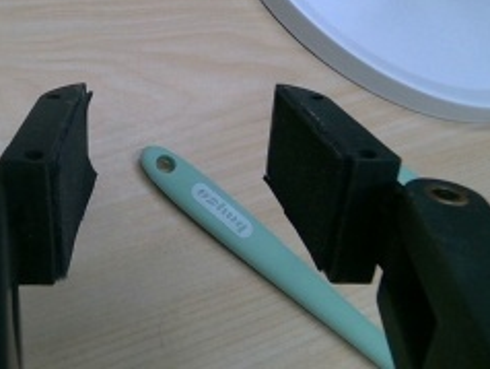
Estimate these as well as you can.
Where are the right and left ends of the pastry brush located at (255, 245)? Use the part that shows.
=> (397, 364) and (142, 149)
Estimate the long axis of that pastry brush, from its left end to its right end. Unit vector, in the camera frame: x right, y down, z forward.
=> [0.76, 0.63, 0.11]
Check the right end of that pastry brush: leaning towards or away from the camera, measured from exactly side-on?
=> away
